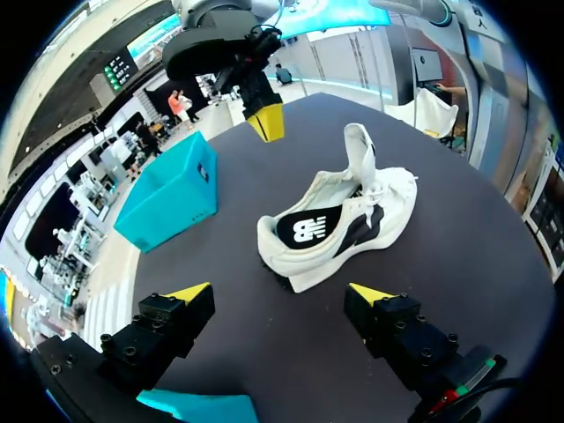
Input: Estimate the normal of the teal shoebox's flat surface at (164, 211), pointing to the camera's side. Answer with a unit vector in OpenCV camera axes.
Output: x=0.31, y=0.65, z=-0.70
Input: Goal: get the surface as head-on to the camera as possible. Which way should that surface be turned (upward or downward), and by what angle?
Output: Turn it 41 deg up
